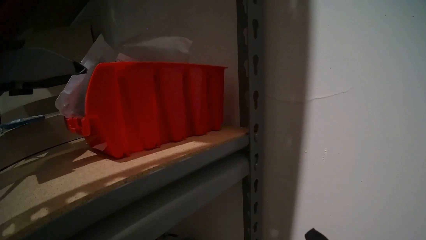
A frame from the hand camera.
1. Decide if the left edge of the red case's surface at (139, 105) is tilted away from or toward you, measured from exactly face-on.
Toward.
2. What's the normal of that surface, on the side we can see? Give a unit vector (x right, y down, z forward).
[0.74, 0.17, -0.65]
